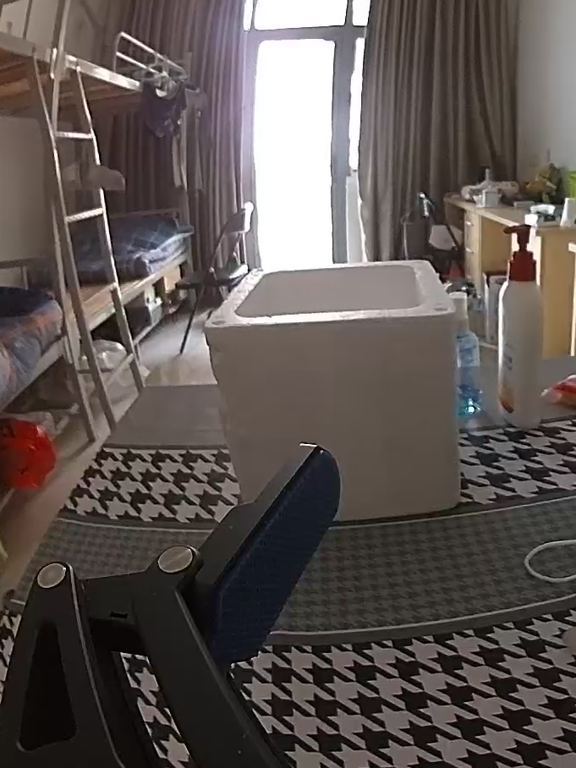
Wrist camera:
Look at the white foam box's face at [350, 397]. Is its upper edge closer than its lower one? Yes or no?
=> yes
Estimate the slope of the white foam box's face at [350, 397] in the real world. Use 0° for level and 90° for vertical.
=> 89 degrees
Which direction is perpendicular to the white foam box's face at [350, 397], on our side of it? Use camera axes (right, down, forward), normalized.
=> (-0.12, 0.42, -0.90)
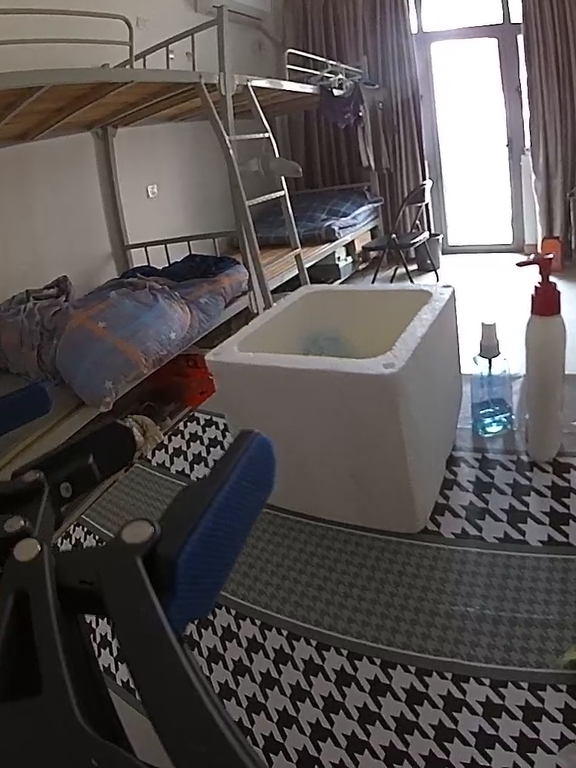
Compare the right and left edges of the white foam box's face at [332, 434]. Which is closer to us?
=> the right edge
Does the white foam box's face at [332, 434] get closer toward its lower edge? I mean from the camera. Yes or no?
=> no
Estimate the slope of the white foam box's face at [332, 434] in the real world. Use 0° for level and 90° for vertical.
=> 89 degrees
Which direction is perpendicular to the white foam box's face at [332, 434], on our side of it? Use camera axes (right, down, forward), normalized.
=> (-0.50, 0.51, -0.70)
